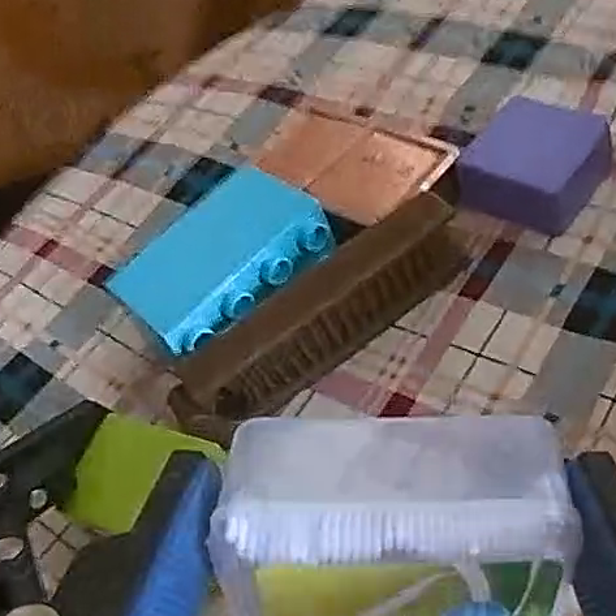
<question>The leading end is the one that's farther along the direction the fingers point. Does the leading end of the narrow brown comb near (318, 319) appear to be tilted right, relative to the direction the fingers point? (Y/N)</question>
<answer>Y</answer>
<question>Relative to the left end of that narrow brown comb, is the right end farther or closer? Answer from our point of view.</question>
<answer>farther</answer>
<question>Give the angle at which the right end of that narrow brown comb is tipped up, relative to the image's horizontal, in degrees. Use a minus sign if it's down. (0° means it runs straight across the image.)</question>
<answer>36</answer>
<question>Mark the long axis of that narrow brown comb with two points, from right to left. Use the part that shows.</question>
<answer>(459, 217) and (177, 421)</answer>
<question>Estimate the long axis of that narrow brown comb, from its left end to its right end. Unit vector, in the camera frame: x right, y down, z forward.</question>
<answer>x=0.80, y=-0.58, z=0.14</answer>
